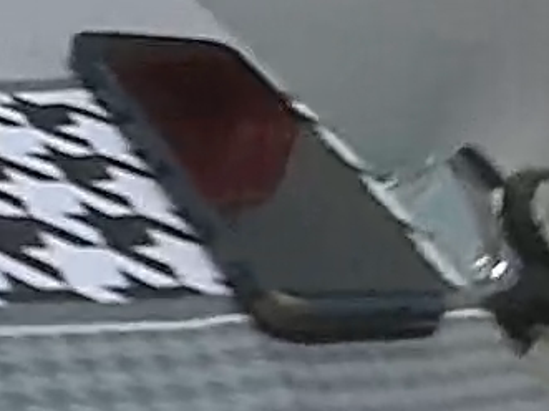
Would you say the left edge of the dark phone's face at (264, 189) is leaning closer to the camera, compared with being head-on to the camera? Yes
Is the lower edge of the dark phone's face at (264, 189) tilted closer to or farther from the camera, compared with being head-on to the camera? Closer to the camera
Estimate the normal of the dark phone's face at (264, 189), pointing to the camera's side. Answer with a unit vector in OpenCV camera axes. [0.31, -0.82, -0.48]
